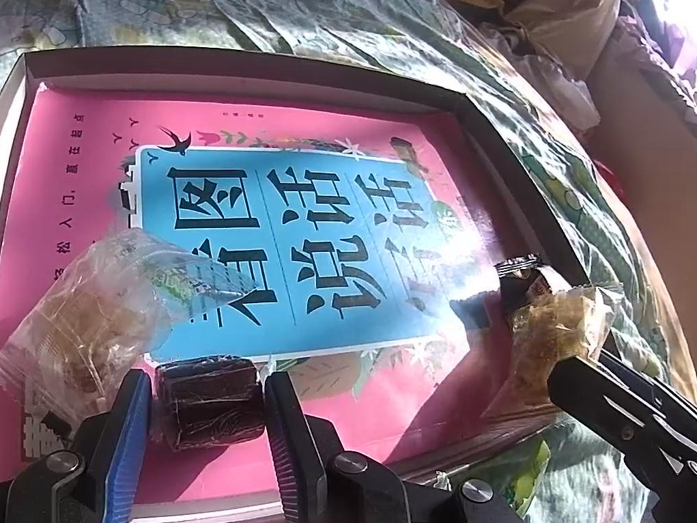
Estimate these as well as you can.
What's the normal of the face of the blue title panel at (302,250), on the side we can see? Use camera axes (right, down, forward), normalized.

[0.39, -0.56, -0.73]

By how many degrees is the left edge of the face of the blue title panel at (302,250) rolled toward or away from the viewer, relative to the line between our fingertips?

toward by 7 degrees

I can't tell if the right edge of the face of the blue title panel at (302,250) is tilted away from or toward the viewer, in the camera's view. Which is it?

away

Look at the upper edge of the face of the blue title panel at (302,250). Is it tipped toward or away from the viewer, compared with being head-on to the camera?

away

